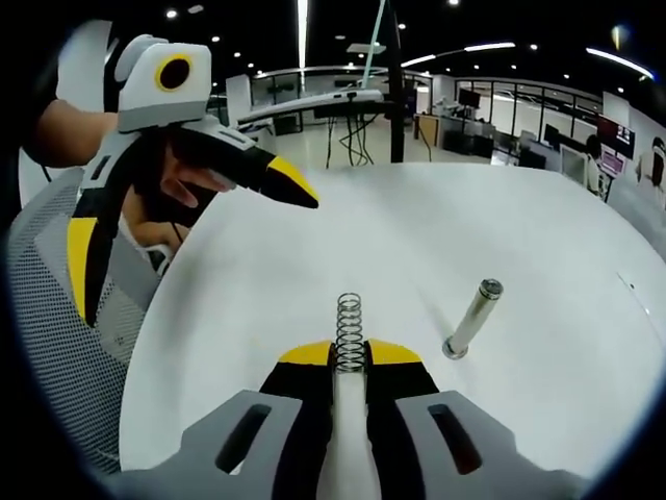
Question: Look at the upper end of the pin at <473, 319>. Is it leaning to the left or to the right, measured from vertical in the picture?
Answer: to the right

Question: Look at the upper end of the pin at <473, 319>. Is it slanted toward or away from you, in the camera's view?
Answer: toward me

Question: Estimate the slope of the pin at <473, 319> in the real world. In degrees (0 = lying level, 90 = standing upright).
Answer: 89 degrees

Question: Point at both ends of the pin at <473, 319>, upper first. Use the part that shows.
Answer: <495, 279> and <448, 357>

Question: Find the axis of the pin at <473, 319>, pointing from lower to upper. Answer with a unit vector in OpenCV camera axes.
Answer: [-0.10, -0.79, -0.60]

